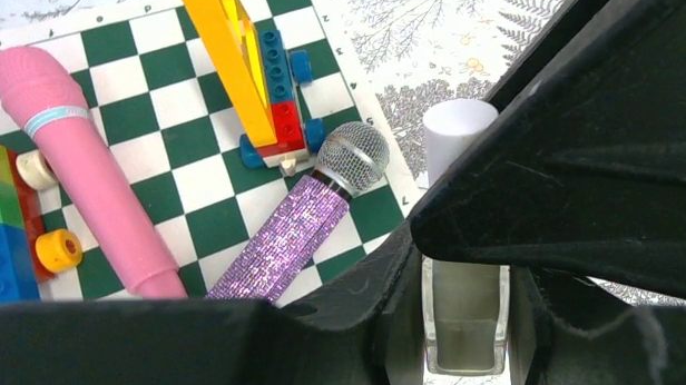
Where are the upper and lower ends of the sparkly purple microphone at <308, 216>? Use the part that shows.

<376, 130> and <231, 313>

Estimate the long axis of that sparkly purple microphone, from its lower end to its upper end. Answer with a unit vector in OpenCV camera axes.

(0.60, -0.79, 0.10)

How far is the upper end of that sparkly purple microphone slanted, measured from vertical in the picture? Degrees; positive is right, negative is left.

38

